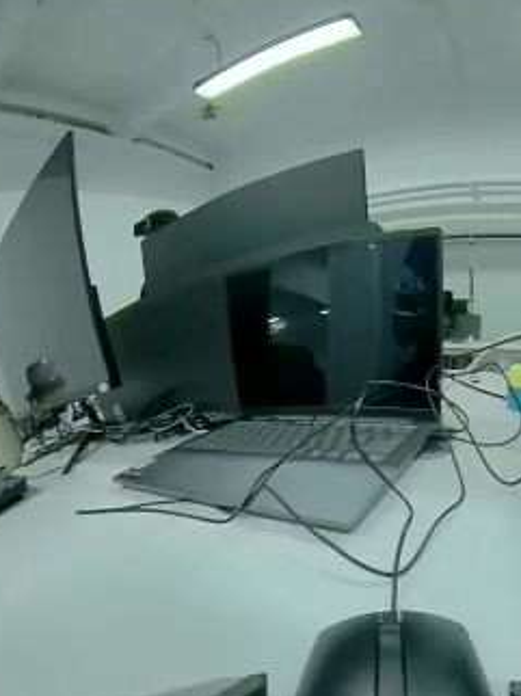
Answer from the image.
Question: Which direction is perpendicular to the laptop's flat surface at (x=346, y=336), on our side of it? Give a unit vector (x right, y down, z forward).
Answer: x=-0.69, y=0.04, z=-0.72

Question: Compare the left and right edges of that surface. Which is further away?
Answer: Left

